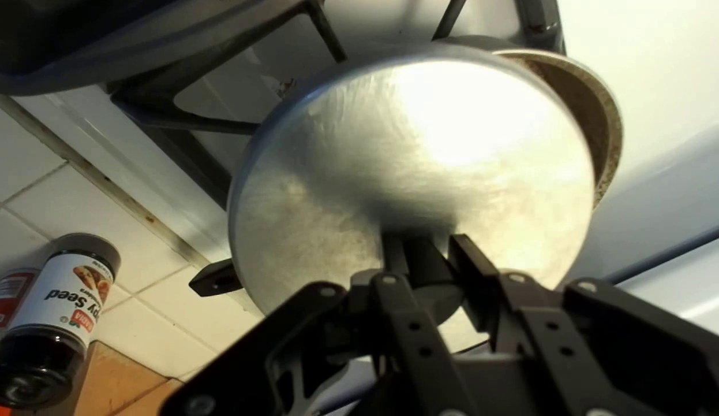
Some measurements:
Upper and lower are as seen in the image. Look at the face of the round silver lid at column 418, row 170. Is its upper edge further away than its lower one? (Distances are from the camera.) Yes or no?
No
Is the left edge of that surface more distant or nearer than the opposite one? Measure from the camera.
Nearer
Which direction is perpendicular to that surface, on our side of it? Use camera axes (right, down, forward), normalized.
[0.13, 0.50, -0.86]
